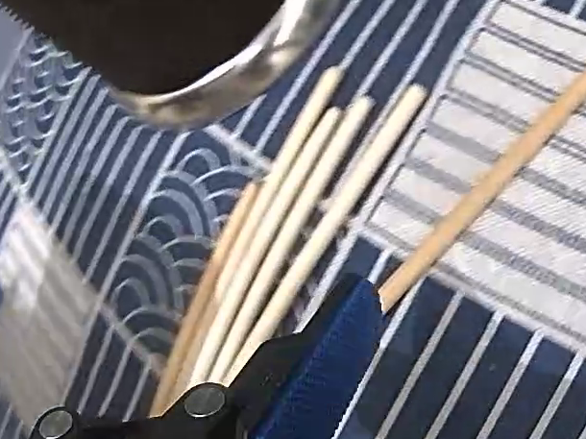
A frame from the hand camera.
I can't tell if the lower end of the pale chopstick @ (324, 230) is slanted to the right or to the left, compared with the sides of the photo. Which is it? Left
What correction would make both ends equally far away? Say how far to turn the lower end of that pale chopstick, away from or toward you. Turn it toward me by 7°
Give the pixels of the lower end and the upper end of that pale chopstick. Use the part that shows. (236, 377) and (421, 87)
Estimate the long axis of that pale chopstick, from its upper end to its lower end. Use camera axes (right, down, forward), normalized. (-0.55, 0.82, 0.13)
